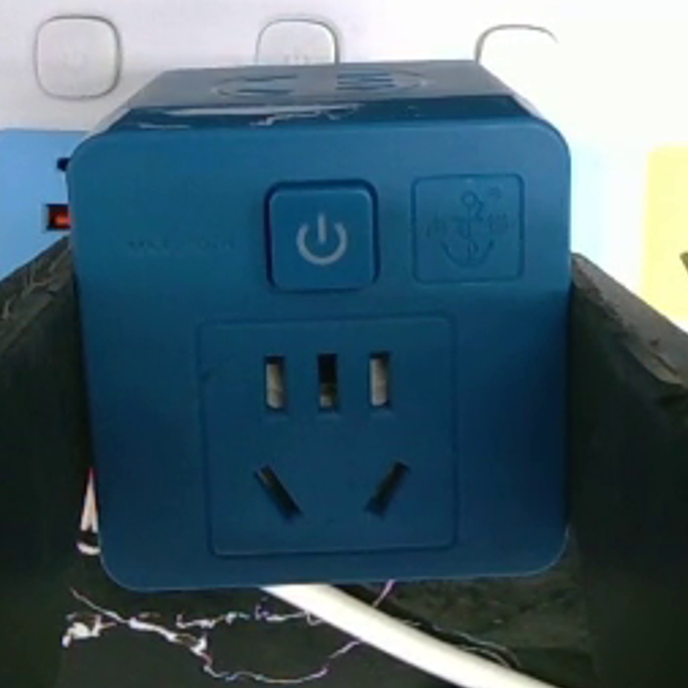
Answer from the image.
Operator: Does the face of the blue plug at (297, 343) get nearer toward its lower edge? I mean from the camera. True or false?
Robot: false
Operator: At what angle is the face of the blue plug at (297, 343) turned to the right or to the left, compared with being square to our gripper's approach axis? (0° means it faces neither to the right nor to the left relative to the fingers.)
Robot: 2 deg right
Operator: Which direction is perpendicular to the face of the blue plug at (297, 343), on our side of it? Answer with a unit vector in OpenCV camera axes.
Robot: [0.03, 0.33, -0.94]
